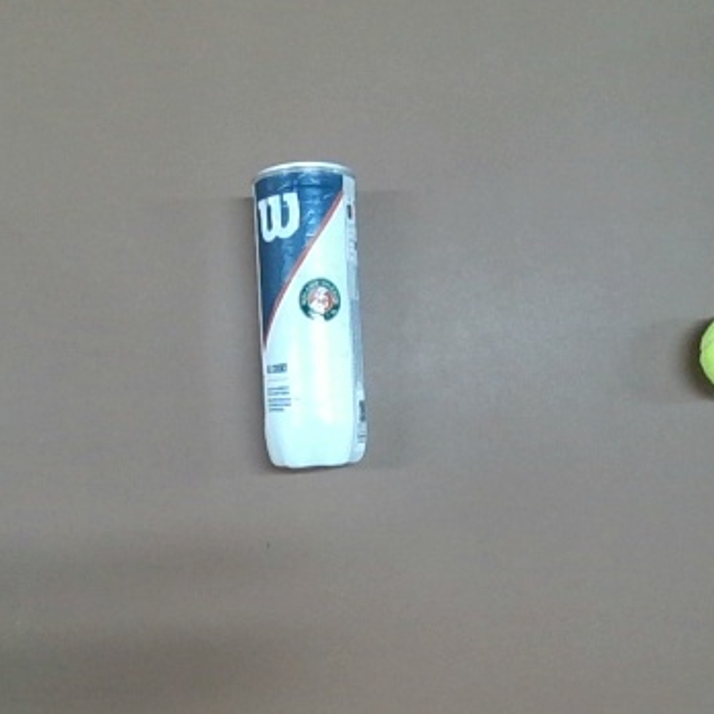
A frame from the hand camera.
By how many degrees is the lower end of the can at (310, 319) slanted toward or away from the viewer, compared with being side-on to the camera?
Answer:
Toward the viewer by 7°.
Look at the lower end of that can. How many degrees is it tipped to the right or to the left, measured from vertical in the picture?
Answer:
To the right by 3°.
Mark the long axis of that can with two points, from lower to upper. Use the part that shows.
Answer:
(316, 466) and (303, 163)
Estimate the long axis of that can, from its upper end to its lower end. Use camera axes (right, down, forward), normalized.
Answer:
x=0.04, y=1.00, z=-0.07
